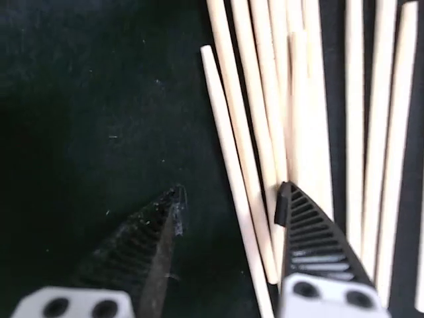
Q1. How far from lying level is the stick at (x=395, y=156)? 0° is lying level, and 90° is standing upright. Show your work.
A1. Ends: lower (x=379, y=305); upper (x=408, y=2)
Axis, upper to lower (right, down, forward): x=0.06, y=0.96, z=0.28
Up: x=0.09, y=0.28, z=-0.95
Result: 1 deg

